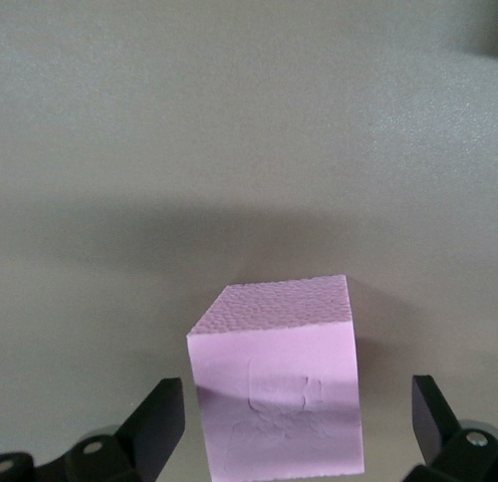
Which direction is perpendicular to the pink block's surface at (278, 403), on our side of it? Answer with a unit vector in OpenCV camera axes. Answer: (-0.20, 0.11, -0.97)
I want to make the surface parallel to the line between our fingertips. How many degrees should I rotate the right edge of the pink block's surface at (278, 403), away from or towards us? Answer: Turn it away from us by 1°
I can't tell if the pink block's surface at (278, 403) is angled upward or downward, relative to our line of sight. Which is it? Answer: Down
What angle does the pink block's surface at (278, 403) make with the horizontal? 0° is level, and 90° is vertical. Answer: 4°
